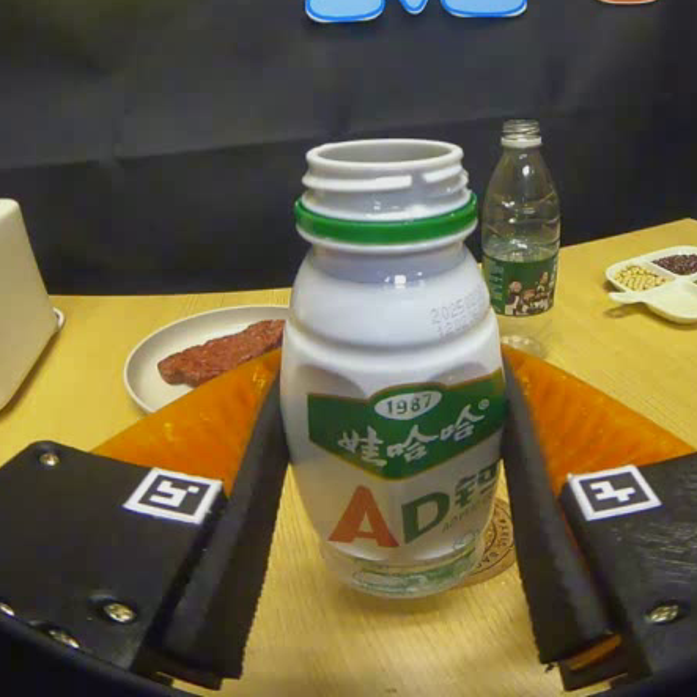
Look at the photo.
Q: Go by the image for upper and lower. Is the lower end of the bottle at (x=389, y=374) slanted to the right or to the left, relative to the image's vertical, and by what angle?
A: 2 degrees right
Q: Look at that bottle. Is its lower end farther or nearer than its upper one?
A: farther
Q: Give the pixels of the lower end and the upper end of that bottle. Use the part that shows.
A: (x=400, y=597) and (x=384, y=140)
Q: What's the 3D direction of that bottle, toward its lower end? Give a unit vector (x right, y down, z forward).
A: x=0.03, y=0.93, z=0.37
